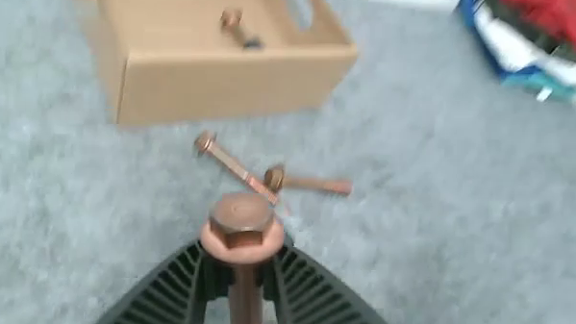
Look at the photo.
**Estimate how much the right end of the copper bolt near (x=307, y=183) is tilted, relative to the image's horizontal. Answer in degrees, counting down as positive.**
8

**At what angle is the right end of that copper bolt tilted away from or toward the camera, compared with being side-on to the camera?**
33 degrees away

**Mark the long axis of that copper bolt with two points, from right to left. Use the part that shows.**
(x=351, y=189) and (x=264, y=177)

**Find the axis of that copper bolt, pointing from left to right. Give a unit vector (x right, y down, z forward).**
[0.86, 0.14, 0.50]

